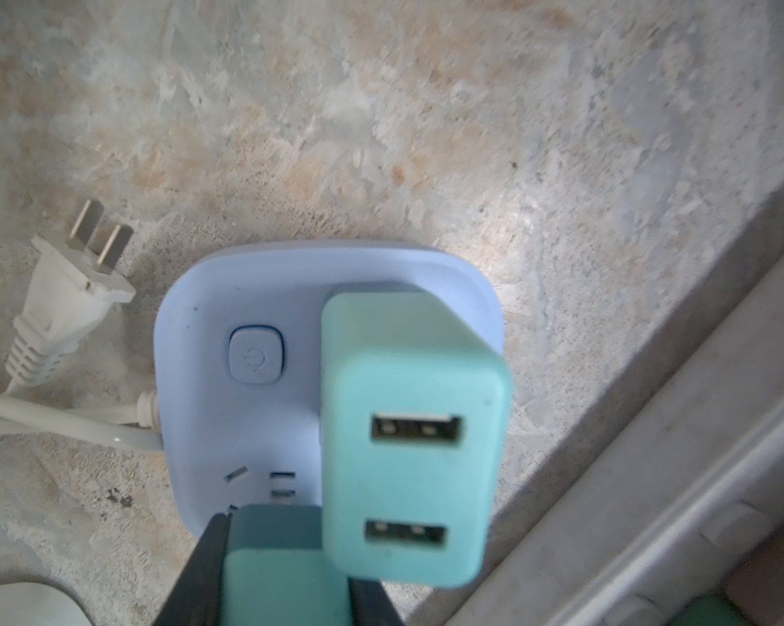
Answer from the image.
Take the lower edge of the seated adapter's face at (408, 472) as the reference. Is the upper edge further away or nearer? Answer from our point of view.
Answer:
nearer
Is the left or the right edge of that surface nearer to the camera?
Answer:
the left edge
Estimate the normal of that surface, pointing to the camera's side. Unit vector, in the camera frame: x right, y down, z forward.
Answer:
[0.19, 0.28, -0.94]
